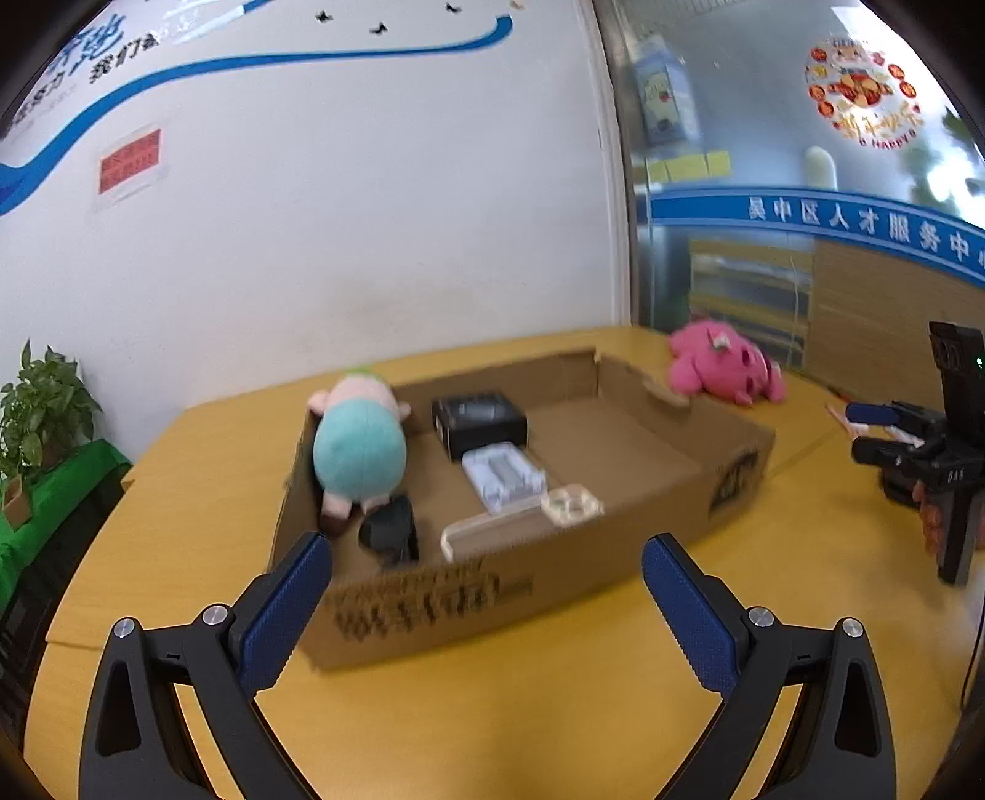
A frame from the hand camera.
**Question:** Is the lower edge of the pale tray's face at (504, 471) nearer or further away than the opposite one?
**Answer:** Nearer

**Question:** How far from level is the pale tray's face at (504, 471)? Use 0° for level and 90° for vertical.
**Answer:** 2°

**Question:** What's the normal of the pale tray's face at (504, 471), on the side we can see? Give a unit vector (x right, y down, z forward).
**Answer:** [-0.10, -0.92, -0.39]

